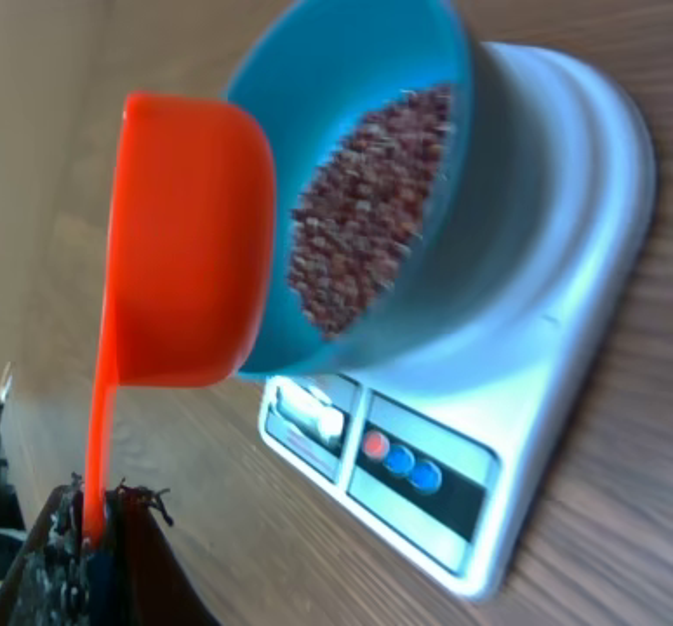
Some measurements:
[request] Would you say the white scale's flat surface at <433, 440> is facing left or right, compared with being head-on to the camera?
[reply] Left.
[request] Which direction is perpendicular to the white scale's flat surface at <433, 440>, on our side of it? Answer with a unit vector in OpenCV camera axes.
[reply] [-0.73, -0.11, -0.67]
